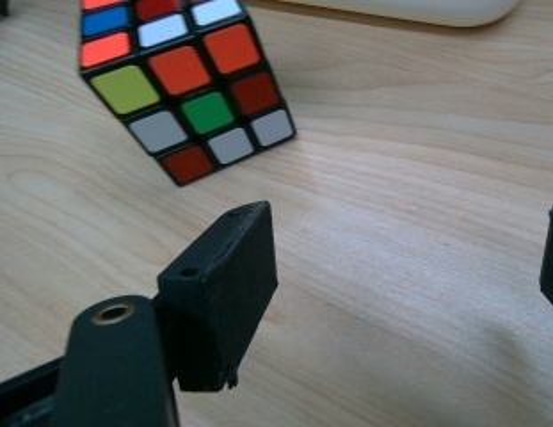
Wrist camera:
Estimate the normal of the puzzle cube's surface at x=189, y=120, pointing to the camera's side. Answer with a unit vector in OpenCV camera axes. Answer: (0.29, 0.70, -0.65)
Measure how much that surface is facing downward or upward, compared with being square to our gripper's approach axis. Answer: downward by 34 degrees
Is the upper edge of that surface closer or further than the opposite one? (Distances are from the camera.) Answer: closer
